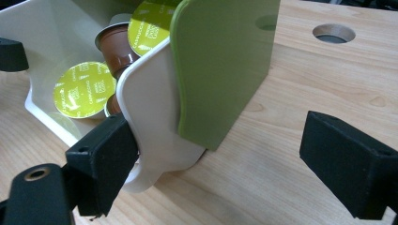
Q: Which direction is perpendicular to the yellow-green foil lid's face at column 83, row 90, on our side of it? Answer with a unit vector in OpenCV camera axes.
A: [-0.09, -0.25, -0.96]
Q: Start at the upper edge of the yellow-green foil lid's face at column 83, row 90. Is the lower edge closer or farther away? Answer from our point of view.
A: Closer
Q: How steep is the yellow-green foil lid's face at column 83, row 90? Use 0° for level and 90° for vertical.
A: 25°
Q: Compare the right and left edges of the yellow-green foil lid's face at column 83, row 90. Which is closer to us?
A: Right
